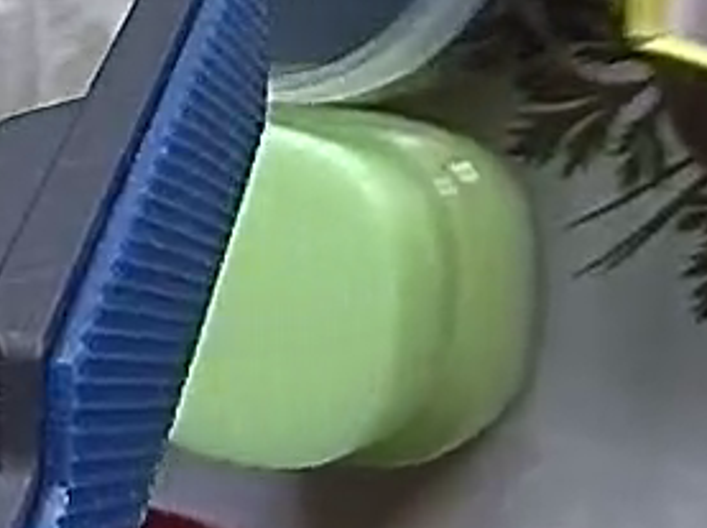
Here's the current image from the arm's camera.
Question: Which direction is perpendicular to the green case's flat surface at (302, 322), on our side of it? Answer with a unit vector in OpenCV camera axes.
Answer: [-0.39, 0.05, -0.92]

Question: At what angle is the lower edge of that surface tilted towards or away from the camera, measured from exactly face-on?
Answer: 5° away from the camera

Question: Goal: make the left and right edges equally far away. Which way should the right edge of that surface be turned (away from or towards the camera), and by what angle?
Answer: turn it 25° away from the camera

